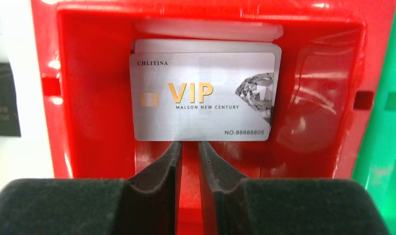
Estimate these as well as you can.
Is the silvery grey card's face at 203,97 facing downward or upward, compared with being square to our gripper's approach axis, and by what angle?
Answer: up by 35 degrees
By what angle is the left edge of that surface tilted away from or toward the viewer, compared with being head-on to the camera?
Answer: toward by 2 degrees
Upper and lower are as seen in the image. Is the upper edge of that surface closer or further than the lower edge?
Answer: closer
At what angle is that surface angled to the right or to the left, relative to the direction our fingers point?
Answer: left by 1 degree
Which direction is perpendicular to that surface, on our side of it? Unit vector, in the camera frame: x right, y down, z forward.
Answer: x=0.01, y=0.27, z=-0.96
